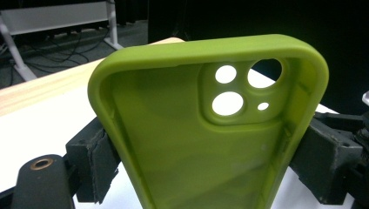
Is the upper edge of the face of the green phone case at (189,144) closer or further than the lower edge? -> closer
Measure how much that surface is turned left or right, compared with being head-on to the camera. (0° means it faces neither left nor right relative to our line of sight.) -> 4 deg right
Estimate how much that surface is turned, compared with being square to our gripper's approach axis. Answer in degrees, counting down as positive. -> 13
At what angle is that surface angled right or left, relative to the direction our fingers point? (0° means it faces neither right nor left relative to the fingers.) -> 2 deg right
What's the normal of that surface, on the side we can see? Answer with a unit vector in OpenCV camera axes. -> (0.03, 0.52, -0.86)
